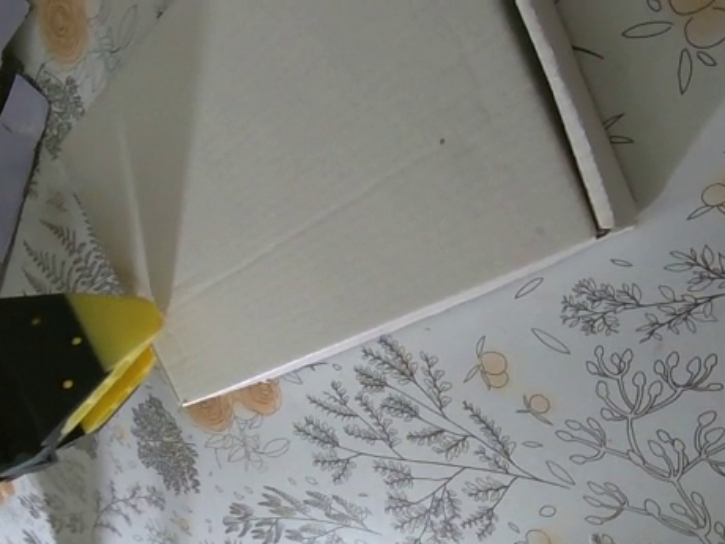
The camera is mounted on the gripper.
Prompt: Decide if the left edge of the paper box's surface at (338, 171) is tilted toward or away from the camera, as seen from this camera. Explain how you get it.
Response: Normal (right, down, forward): x=-0.52, y=0.21, z=-0.83
Result: Away.

